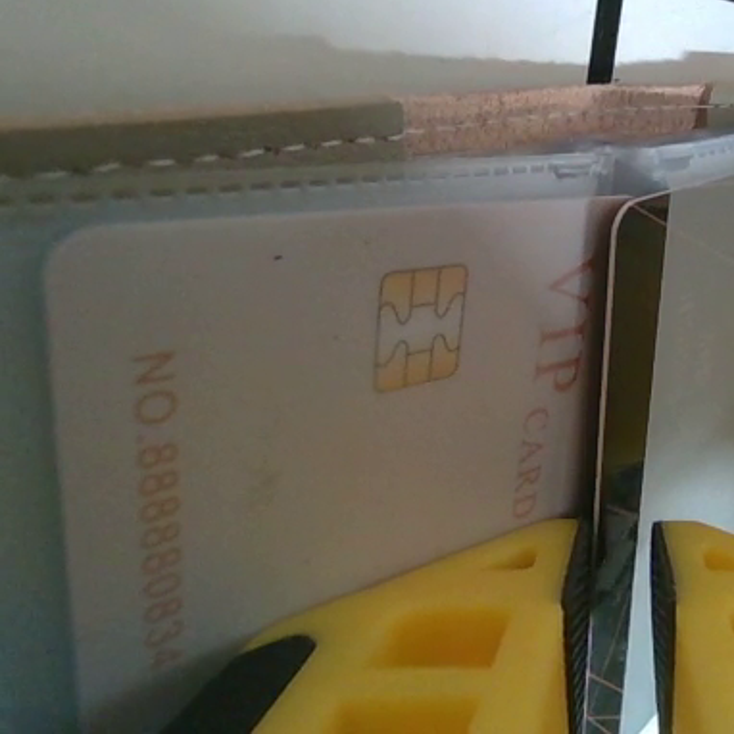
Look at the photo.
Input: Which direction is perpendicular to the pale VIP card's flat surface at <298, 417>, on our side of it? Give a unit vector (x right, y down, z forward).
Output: (0.48, 0.35, -0.80)
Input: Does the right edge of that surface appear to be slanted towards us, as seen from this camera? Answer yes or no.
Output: No.
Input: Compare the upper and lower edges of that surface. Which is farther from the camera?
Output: Lower.
